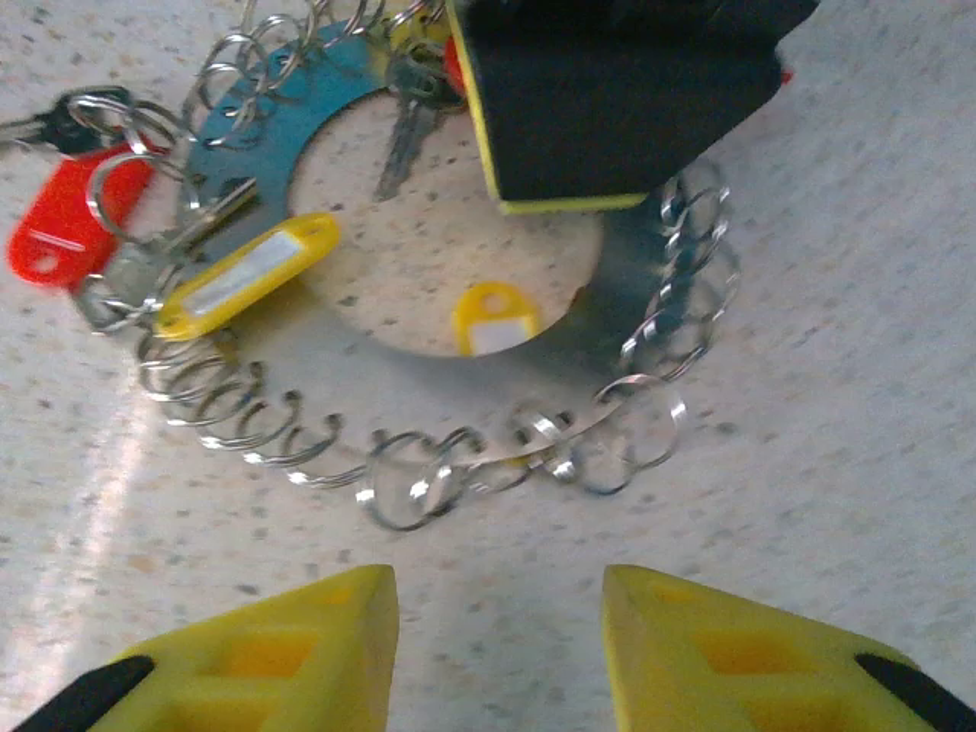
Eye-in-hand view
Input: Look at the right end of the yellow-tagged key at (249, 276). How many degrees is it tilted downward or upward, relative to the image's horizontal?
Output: Upward by 34°
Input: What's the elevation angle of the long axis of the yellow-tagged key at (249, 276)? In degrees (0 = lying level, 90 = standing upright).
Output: 2°
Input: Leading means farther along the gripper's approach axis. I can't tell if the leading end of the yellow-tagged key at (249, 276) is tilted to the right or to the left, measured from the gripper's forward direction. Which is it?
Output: To the right
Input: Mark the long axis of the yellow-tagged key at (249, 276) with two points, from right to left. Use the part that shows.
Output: (335, 218) and (159, 337)
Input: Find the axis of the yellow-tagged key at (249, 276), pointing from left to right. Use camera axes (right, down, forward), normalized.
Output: x=0.76, y=-0.61, z=0.24
